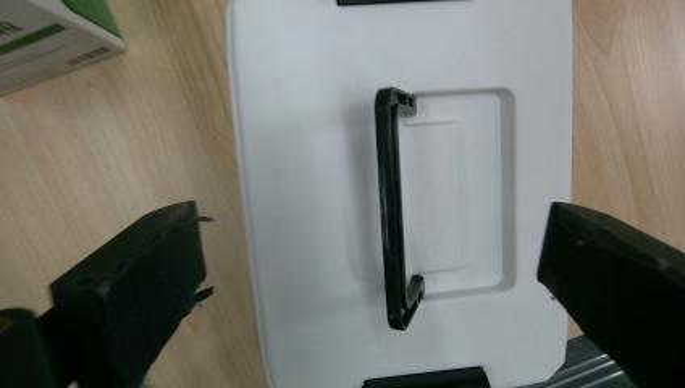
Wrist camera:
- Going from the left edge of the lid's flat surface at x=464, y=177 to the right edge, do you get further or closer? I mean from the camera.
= Further
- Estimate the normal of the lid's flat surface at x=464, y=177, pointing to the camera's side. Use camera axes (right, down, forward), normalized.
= [0.08, 0.13, -0.99]
